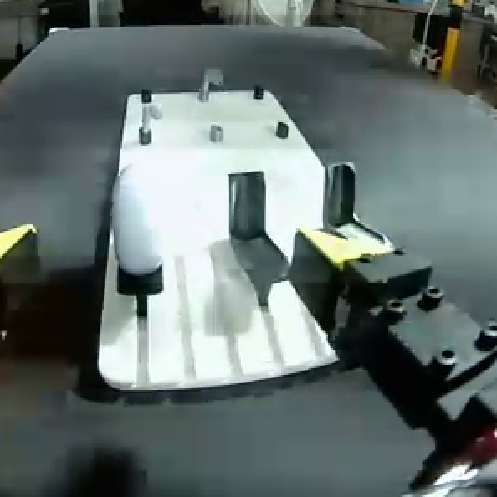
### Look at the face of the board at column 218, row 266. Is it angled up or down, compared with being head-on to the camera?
up

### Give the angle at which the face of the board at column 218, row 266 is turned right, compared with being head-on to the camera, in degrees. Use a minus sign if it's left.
6

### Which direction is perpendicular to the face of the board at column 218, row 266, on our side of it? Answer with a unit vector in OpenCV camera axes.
[0.12, -0.67, -0.74]

